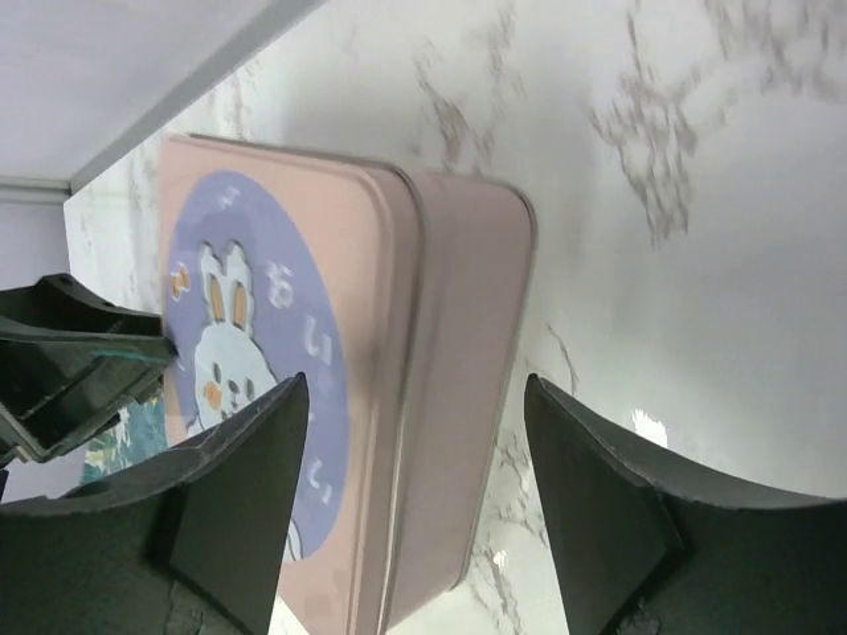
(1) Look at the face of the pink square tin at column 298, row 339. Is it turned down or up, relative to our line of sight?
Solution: Down.
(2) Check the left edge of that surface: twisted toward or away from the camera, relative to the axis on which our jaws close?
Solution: Away from the camera.
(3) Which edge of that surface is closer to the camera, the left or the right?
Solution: The right edge.
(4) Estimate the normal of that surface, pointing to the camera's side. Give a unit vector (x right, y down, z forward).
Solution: (-0.71, 0.14, -0.69)
